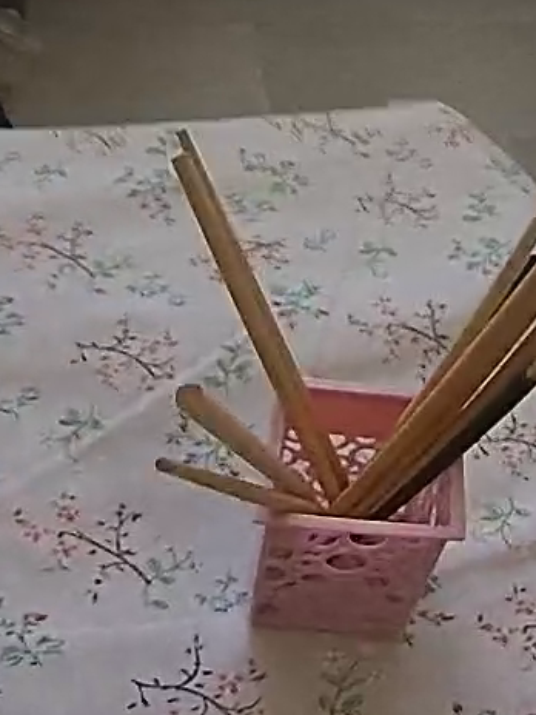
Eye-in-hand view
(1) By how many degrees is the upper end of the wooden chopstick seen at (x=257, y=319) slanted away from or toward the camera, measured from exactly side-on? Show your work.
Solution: Ends: upper (x=175, y=135); lower (x=342, y=498)
Axis, lower to upper (right, down, forward): (-0.39, -0.86, -0.33)
Result: 18° toward
